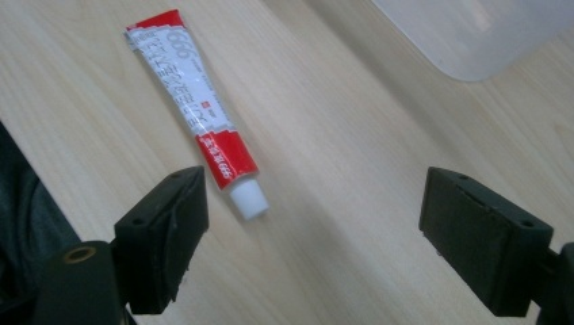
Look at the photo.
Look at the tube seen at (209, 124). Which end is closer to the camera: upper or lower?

the lower end

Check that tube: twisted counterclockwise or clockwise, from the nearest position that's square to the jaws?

counterclockwise

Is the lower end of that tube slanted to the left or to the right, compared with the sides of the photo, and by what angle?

to the right by 29 degrees

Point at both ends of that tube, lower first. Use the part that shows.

(259, 215) and (150, 17)

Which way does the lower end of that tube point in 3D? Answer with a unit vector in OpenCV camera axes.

(0.50, 0.85, -0.18)

